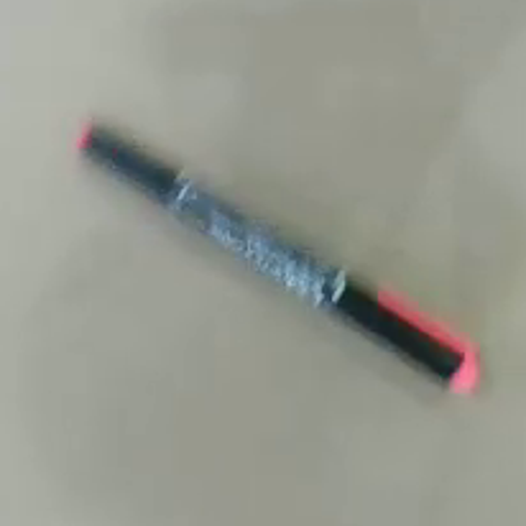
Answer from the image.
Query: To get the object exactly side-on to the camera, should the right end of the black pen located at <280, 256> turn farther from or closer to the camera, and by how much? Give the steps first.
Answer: Ends: right <478, 379>; left <79, 138>
Axis, left to right (right, down, forward): (0.85, 0.52, 0.00)
Result: turn it 1 deg closer to the camera
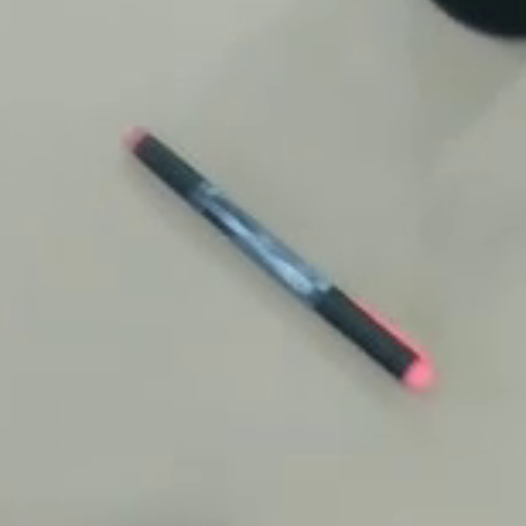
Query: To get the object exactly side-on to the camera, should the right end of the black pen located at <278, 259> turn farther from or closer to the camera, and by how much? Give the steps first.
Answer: Ends: right <428, 385>; left <128, 134>
Axis, left to right (right, down, forward): (0.76, 0.64, -0.14)
Result: turn it 8 deg farther from the camera
